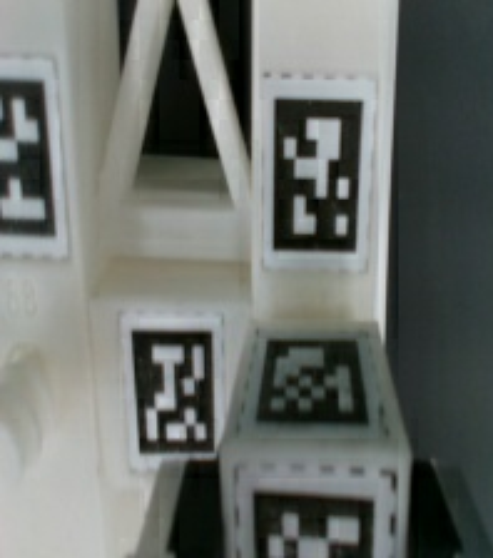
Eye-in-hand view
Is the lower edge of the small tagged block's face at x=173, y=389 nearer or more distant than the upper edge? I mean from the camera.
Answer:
more distant
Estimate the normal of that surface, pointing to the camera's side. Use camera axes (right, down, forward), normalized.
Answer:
(-0.06, 0.33, -0.94)
